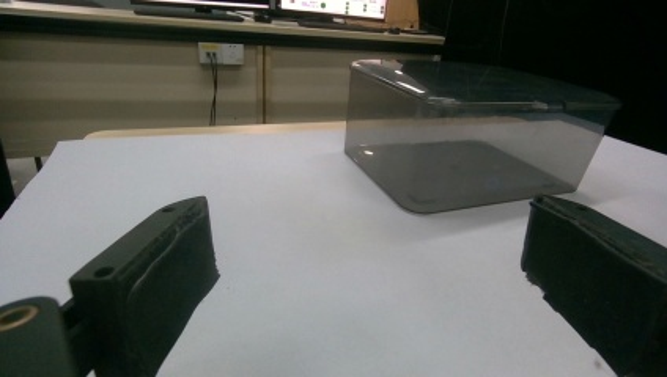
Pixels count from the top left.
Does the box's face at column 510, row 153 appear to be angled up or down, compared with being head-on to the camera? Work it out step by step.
Normal (right, down, forward): (0.35, 0.48, -0.81)
Result: Down.
